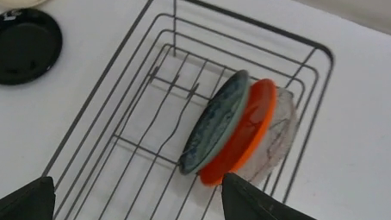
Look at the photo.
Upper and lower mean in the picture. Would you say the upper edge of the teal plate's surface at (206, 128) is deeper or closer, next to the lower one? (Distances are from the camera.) deeper
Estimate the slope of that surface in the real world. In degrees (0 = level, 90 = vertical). 70°
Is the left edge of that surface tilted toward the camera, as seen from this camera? no
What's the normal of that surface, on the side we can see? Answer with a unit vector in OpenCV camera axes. [-0.84, -0.51, -0.20]
